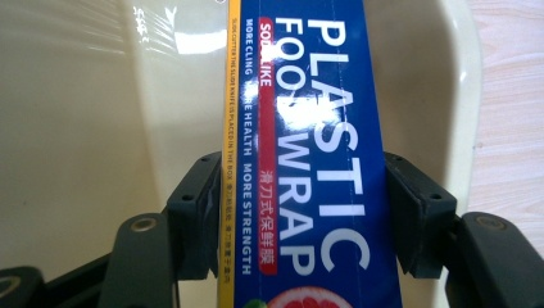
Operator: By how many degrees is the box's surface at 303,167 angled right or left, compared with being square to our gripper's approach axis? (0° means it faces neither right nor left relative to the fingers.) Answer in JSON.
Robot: {"direction": "right", "degrees": 5}
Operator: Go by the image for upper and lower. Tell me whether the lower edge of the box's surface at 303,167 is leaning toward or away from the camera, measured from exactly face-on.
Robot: Toward.
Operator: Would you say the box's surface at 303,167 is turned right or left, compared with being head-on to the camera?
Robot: Right.
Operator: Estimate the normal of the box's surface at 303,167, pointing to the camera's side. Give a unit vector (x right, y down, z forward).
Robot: [0.07, -0.20, -0.98]
